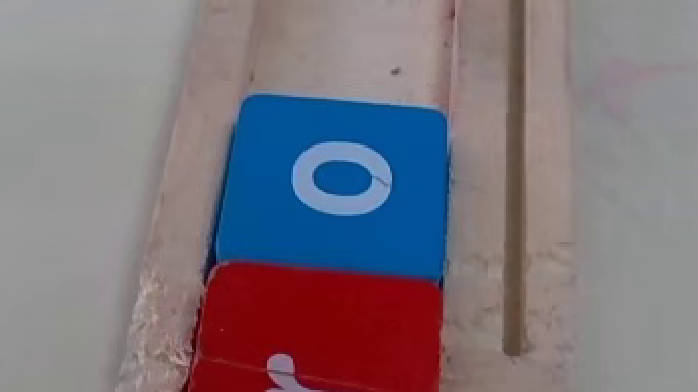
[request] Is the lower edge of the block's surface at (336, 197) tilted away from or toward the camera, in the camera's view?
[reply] Toward
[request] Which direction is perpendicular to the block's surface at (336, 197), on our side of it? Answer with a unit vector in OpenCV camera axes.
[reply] (0.05, -0.70, -0.71)
